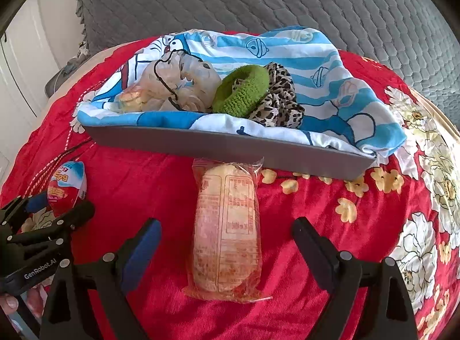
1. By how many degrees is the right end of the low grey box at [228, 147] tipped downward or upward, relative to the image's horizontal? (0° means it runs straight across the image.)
8 deg down
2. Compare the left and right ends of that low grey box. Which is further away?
left
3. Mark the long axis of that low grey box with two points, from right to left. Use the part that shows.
[372, 173] and [84, 133]
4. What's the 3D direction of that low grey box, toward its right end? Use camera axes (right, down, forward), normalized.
x=0.98, y=0.15, z=-0.13
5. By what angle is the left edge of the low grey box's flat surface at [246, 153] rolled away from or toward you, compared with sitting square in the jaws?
11 deg away
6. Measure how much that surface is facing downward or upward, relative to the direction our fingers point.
42 deg down
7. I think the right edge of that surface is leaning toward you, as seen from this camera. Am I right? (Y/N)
Y
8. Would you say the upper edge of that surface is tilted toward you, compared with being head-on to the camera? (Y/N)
Y
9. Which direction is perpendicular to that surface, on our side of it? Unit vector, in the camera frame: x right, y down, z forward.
x=-0.20, y=0.82, z=-0.54
